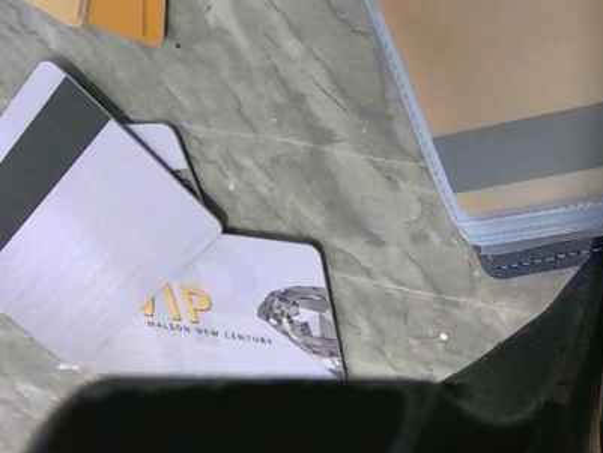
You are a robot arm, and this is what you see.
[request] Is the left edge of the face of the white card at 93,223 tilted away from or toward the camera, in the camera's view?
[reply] away
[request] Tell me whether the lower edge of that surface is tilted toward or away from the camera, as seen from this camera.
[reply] away
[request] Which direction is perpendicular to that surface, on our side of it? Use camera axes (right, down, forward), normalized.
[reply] x=-0.55, y=0.45, z=-0.70
